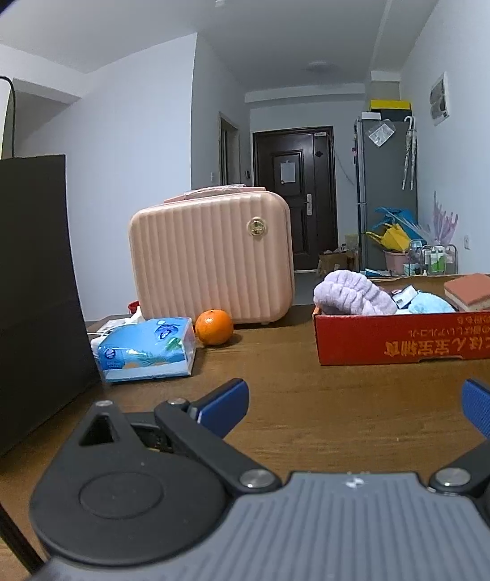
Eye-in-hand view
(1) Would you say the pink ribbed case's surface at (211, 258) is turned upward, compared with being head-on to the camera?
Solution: No.
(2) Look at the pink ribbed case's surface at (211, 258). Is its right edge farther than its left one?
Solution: No.
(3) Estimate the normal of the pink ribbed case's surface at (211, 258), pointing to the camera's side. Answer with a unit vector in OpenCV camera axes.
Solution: (-0.20, 0.24, -0.95)
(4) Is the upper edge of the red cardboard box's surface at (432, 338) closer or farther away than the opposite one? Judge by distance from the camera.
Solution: Closer.
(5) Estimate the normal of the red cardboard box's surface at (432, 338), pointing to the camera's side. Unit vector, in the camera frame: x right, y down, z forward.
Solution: (-0.33, 0.31, -0.89)
